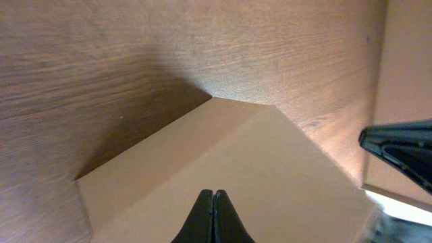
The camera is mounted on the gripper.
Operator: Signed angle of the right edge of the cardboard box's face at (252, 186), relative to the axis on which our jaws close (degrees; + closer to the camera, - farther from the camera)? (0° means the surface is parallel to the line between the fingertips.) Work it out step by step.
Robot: Normal (right, down, forward): [0.00, -0.65, -0.76]
Line between the fingertips: [1.00, 0.01, 0.00]
Result: 1
